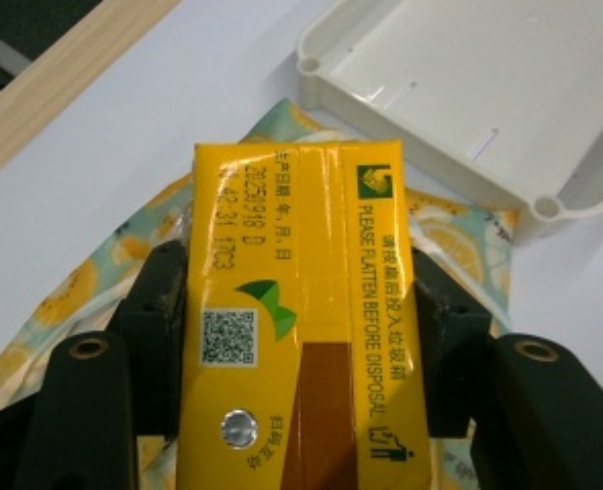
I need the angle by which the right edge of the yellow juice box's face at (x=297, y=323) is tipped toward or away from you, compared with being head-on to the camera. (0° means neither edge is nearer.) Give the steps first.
Normal (right, down, forward): x=0.08, y=-0.31, z=-0.95
Result: away by 4°
